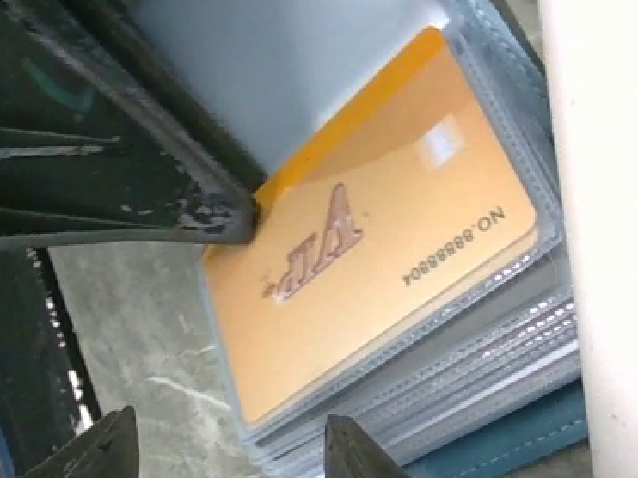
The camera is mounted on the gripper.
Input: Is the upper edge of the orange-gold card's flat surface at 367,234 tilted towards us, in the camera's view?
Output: no
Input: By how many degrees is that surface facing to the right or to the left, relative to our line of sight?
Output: left by 36°
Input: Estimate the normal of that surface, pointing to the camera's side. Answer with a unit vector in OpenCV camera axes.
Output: (-0.63, -0.16, -0.76)
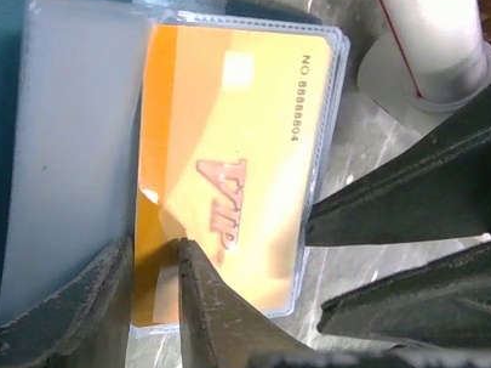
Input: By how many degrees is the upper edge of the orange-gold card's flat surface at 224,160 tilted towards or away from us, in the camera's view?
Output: towards by 19°
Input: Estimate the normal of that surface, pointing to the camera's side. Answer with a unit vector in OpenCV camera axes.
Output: (0.55, 0.31, -0.78)
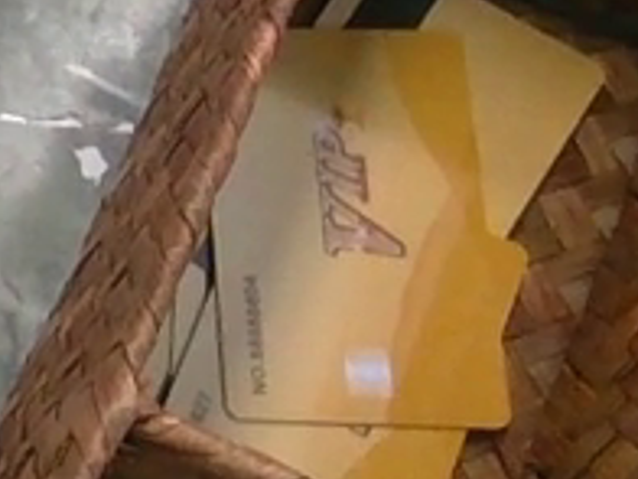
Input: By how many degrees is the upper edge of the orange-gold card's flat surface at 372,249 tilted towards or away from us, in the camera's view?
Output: away by 20°
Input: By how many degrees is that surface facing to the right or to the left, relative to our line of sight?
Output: right by 28°
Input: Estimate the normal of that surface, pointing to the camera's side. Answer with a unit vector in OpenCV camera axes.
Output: (0.42, -0.32, -0.85)
